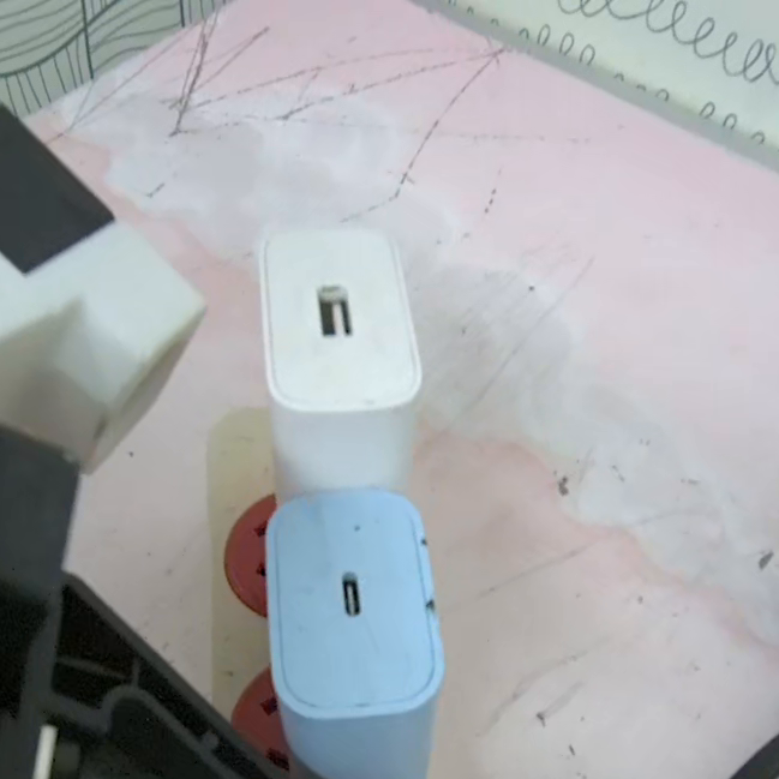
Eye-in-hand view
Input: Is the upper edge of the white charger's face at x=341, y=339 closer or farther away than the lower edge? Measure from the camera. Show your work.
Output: Normal (right, down, forward): x=0.02, y=-0.74, z=-0.68
Result: farther away
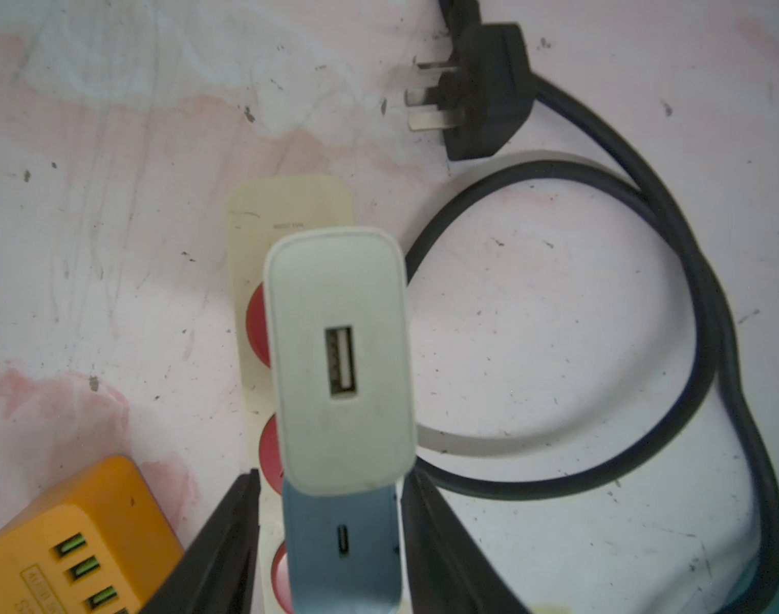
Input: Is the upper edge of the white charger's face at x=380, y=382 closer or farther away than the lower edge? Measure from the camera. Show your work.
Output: Normal (right, down, forward): x=0.21, y=0.08, z=-0.97
Result: closer
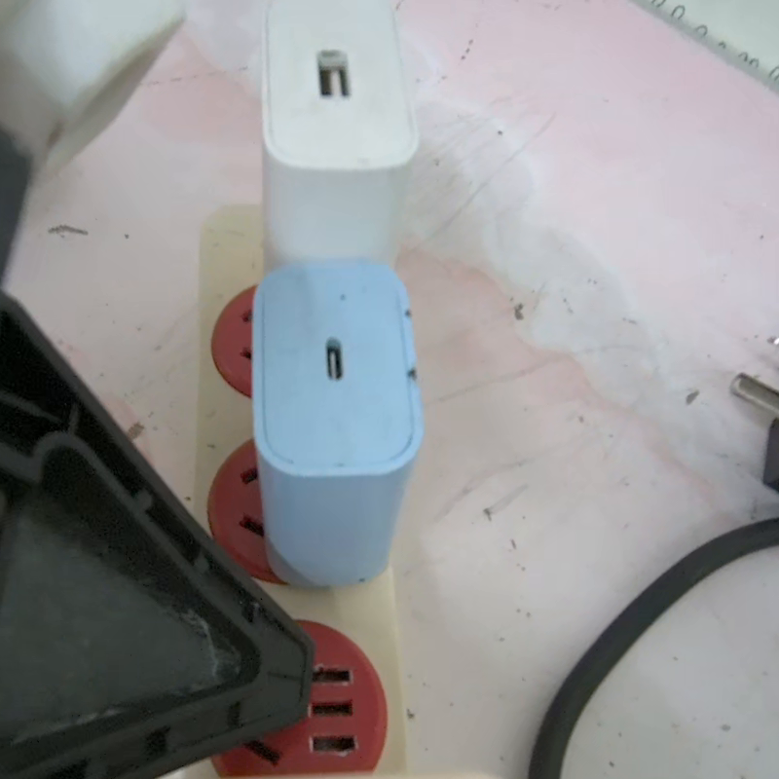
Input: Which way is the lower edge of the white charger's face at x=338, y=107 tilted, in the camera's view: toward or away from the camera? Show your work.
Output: Normal (right, down, forward): x=0.13, y=-0.58, z=-0.80
Result: toward the camera
